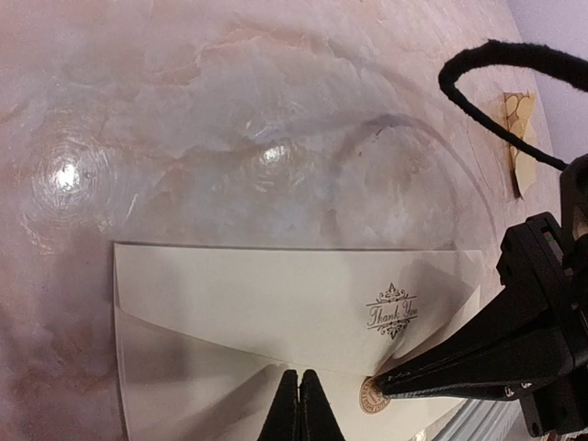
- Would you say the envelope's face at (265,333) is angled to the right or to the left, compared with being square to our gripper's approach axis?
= to the right
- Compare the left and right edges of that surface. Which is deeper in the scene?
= the right edge
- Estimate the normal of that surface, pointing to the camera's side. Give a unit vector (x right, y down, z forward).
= x=0.57, y=-0.07, z=-0.82
